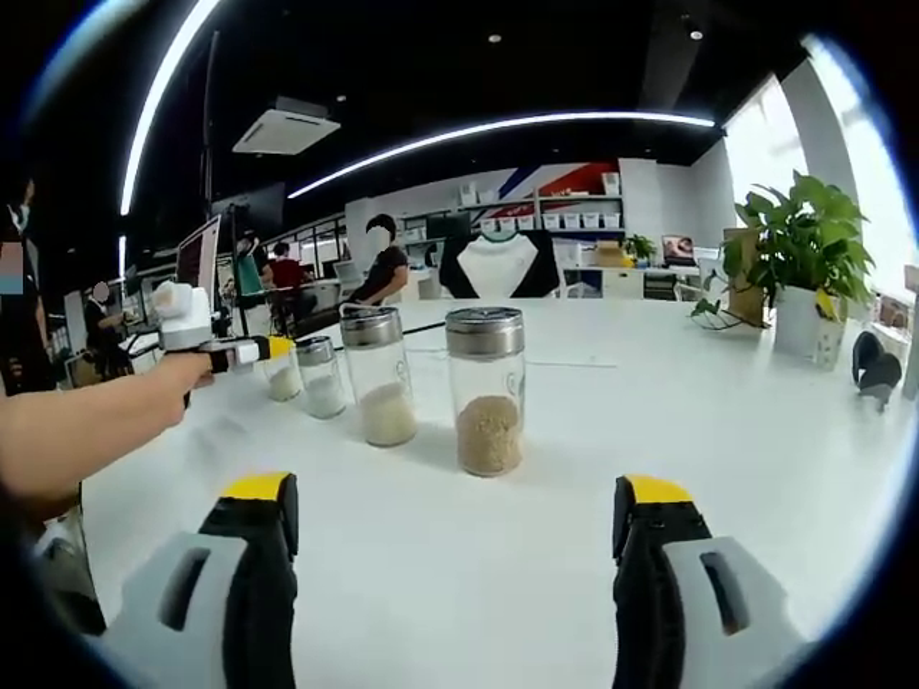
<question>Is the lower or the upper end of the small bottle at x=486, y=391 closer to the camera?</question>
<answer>Upper</answer>
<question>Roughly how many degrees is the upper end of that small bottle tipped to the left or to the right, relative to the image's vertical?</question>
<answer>2 deg left</answer>
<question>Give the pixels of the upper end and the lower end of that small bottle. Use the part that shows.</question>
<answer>x=482, y=307 and x=488, y=476</answer>
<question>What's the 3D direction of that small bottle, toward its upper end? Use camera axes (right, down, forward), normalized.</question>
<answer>[-0.06, -0.96, -0.27]</answer>
